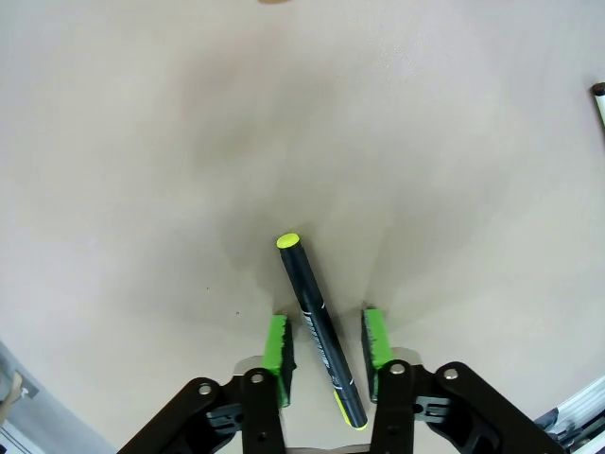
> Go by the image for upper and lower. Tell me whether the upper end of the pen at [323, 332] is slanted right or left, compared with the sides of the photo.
Left.
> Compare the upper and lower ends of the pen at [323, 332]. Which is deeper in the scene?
The lower end.
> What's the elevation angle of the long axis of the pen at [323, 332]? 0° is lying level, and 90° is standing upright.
1 degree.
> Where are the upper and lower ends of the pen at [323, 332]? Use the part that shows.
[286, 234] and [361, 430]
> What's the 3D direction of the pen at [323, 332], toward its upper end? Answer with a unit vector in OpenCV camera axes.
(-0.31, -0.88, -0.35)
